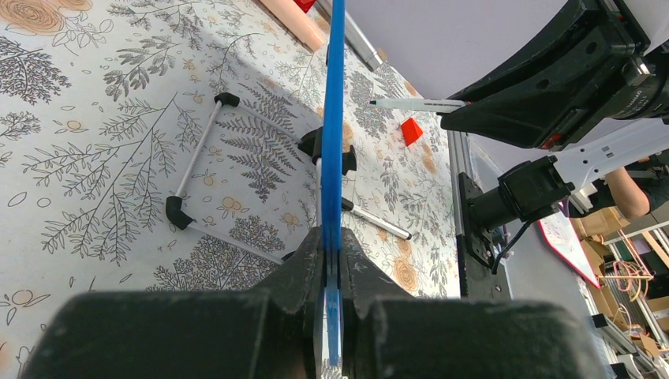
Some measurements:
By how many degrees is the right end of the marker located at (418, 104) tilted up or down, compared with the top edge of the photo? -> Down by 3°
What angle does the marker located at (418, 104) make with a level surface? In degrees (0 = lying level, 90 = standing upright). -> 38°
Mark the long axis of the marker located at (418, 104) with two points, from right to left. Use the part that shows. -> (470, 107) and (369, 102)
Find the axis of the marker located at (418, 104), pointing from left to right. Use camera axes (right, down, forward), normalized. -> [1.00, 0.04, 0.01]
